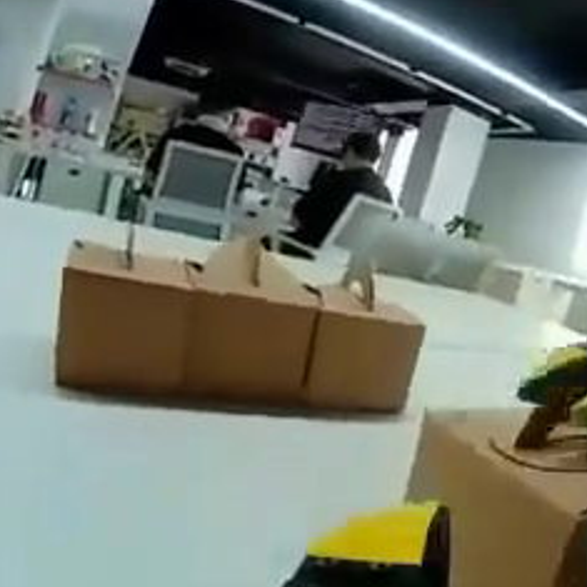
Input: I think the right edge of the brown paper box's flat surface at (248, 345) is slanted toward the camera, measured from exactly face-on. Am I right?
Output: no
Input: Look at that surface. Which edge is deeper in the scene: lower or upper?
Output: lower
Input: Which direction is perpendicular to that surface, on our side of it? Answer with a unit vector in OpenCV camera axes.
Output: x=0.29, y=0.27, z=-0.92
